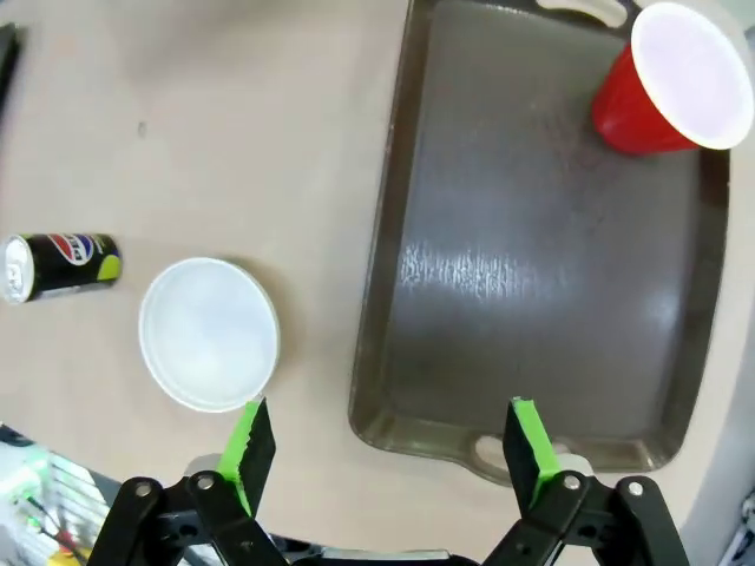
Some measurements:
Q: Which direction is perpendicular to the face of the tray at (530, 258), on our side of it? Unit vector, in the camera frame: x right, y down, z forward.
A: [-0.09, 0.07, -0.99]
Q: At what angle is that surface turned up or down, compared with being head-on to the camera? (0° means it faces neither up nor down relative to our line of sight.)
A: down by 1 degree
